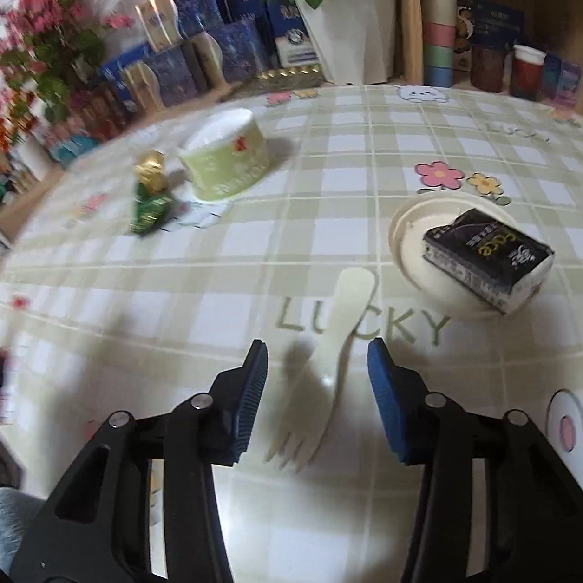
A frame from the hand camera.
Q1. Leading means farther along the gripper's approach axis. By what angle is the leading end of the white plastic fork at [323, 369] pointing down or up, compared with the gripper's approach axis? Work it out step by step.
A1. Ends: upper [361, 267]; lower [283, 468]
Axis, lower to upper (right, down, forward): x=0.39, y=-0.82, z=0.42
Fingers: x=0.09, y=-0.30, z=0.95
Result: Up by 43 degrees

